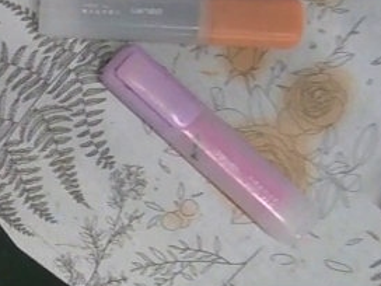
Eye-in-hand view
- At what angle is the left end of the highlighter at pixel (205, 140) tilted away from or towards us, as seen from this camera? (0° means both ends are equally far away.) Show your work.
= Ends: left (113, 58); right (308, 231)
Axis, right to left (right, down, forward): x=-0.70, y=-0.67, z=-0.25
Result: towards by 15°
